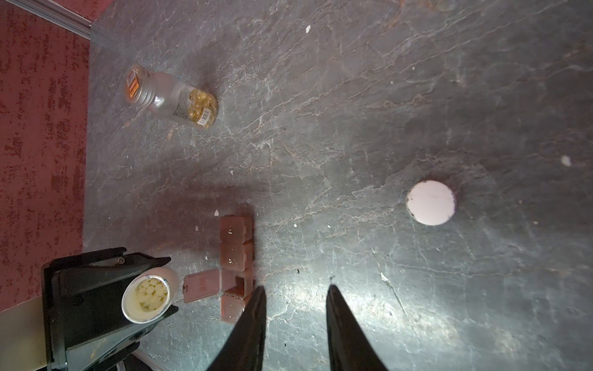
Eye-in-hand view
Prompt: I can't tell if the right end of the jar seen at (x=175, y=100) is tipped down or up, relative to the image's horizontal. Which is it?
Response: down

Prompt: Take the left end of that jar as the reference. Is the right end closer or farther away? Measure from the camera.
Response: farther away

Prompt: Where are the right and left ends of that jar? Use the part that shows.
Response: (x=216, y=117) and (x=125, y=79)

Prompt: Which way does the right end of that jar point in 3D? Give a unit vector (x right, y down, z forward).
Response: [0.56, 0.09, 0.82]

